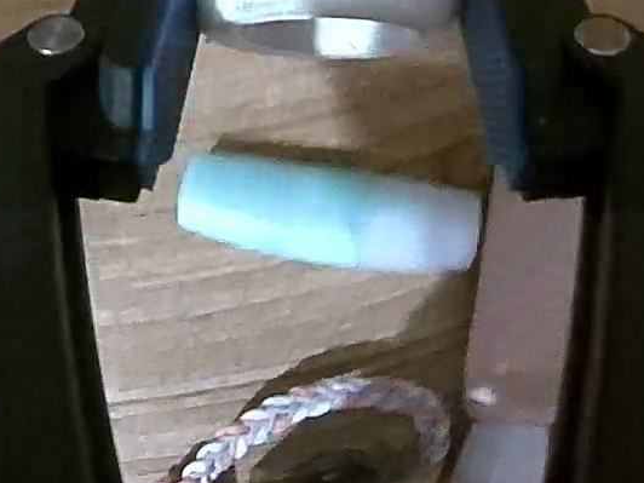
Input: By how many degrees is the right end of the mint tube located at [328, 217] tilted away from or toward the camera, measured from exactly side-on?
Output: 3 degrees away
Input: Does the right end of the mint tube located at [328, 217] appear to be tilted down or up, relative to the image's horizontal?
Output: Down
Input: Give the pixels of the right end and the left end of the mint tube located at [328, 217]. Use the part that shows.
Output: [481, 237] and [178, 183]
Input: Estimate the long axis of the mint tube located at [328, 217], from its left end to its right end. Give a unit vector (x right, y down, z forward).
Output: x=0.98, y=0.19, z=0.05
